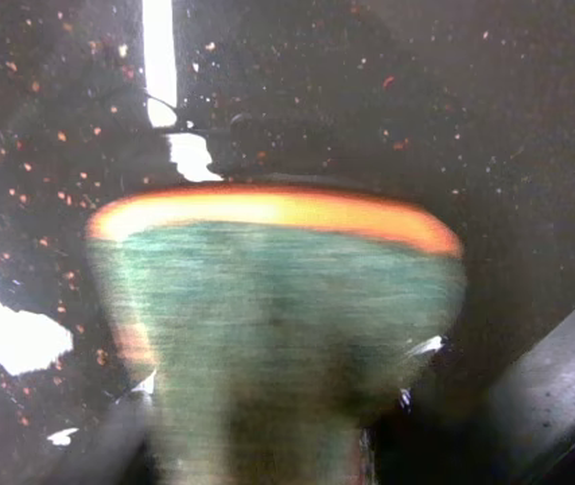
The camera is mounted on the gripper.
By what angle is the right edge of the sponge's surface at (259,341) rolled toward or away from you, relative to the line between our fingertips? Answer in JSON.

{"direction": "none", "degrees": 0}

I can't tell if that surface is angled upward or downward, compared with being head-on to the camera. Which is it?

down

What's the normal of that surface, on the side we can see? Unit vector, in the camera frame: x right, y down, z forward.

[0.03, 0.07, -1.00]

